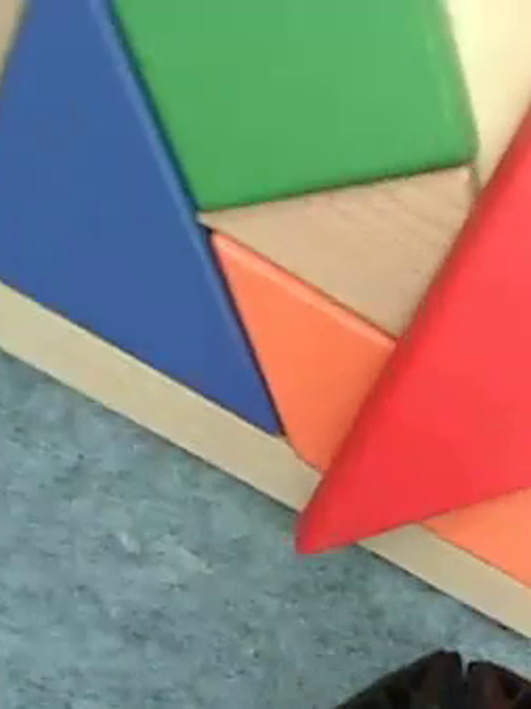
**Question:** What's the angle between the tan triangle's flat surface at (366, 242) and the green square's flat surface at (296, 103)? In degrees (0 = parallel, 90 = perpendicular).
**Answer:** 3°.

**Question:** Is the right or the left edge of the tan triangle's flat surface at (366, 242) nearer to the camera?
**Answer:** Right.

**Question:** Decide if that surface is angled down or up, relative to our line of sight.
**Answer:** Down.

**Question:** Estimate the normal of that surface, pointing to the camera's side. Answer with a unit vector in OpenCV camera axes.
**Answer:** (-0.25, 0.49, -0.84)

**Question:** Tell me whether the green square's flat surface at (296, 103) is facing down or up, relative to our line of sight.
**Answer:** Down.

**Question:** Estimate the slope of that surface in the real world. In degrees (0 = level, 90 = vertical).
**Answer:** 1°.

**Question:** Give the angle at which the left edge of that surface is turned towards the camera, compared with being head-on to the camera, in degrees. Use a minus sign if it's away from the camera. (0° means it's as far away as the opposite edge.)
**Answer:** -17

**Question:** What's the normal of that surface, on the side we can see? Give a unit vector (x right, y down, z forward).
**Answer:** (-0.30, 0.47, -0.83)

